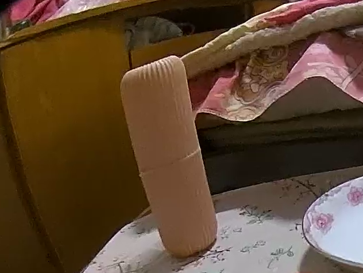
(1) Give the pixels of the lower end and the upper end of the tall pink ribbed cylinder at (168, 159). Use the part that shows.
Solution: (194, 255) and (150, 62)
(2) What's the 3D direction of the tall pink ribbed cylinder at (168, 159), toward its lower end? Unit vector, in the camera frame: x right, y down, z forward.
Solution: [0.26, 0.95, 0.19]
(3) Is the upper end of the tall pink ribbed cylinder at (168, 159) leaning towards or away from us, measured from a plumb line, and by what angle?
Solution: towards us by 1°
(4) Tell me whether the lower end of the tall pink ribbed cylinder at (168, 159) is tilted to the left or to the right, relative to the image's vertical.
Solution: to the right
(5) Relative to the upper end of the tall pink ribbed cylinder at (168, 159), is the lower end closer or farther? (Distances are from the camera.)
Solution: farther
